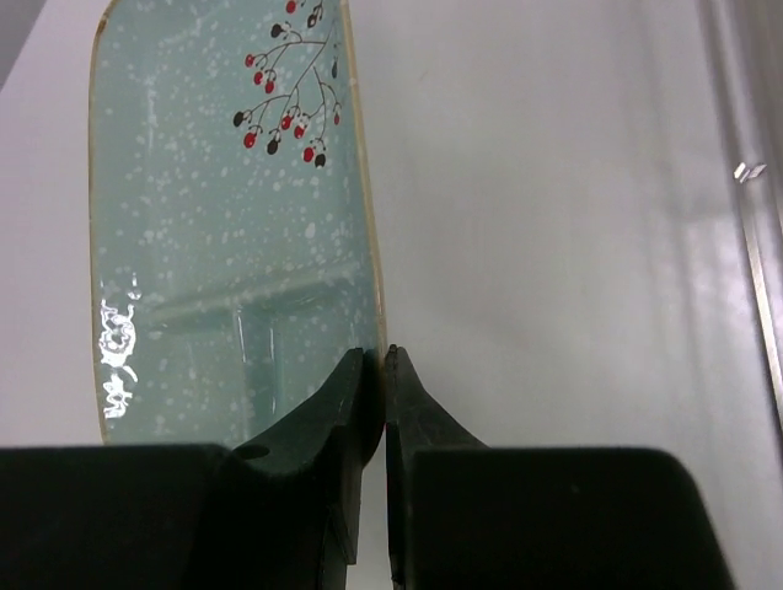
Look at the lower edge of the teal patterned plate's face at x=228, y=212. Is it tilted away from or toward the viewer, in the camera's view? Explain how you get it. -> Normal (right, down, forward): (-0.32, -0.11, -0.94)
Result: toward the viewer
